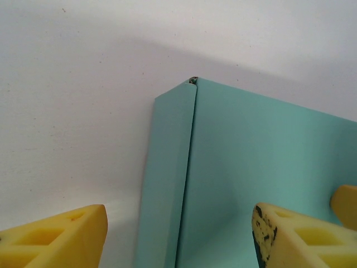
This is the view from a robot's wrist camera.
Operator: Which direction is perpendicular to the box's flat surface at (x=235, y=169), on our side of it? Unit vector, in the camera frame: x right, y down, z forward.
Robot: x=0.43, y=-0.02, z=-0.90
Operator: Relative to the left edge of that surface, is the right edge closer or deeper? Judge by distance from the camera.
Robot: Deeper
